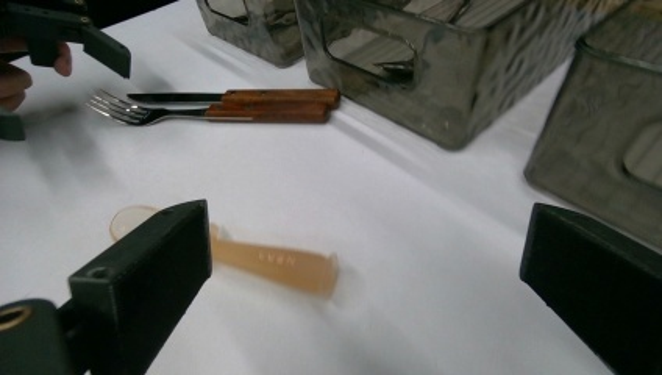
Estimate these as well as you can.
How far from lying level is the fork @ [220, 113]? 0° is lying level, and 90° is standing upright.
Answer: 2°
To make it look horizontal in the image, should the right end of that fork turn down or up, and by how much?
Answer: 0°
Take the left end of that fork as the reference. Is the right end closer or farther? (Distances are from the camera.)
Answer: closer
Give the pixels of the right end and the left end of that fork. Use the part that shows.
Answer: [328, 112] and [89, 114]
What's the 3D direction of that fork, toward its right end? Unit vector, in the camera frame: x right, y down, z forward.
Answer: x=0.96, y=0.06, z=-0.28
